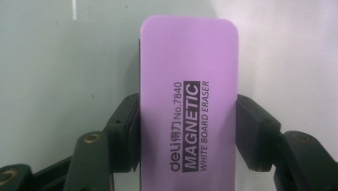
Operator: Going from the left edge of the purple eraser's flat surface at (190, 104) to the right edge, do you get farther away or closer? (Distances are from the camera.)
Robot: Farther away
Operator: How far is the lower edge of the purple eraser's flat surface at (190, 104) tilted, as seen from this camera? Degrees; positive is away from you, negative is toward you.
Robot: 3
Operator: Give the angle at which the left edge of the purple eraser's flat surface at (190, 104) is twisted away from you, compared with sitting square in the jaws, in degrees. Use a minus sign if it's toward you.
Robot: -7
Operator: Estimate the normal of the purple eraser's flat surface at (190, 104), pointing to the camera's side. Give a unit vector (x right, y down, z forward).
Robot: [0.12, 0.00, -0.99]
